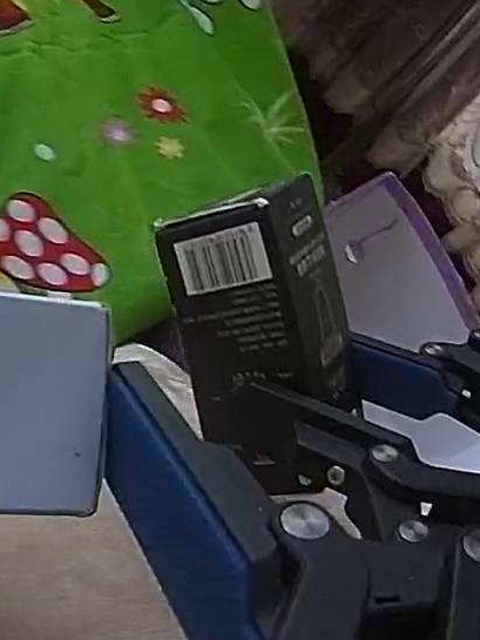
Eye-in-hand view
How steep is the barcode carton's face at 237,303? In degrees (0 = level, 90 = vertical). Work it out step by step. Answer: Normal (right, down, forward): x=-0.36, y=0.36, z=-0.86
Up: x=0.67, y=-0.41, z=-0.62
Result: 81°
